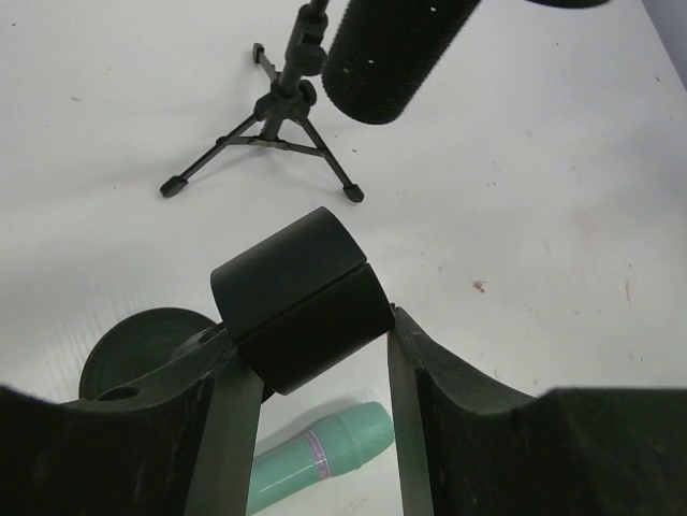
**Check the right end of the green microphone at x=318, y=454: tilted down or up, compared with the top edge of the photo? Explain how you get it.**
Ends: right x=390, y=417; left x=239, y=493
Result: up

